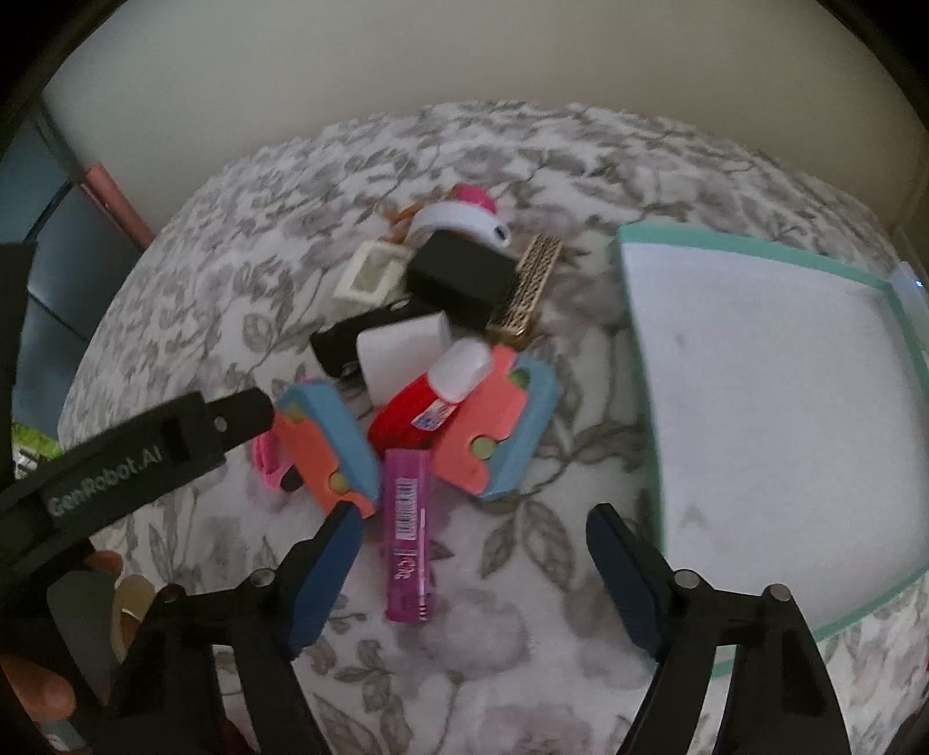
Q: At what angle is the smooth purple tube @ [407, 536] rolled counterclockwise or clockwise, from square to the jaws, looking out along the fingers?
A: 1 deg CCW
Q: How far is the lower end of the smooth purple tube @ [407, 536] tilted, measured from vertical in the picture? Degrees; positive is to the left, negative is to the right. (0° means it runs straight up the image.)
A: -2
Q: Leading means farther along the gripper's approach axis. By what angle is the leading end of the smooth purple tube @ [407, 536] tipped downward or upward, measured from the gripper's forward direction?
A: 70 deg up
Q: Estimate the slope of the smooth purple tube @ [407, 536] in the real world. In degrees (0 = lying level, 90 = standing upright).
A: 17 deg
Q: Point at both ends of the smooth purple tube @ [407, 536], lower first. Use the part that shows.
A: [411, 622] and [405, 449]
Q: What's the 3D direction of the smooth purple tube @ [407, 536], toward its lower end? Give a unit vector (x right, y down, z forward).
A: x=0.01, y=0.98, z=-0.18
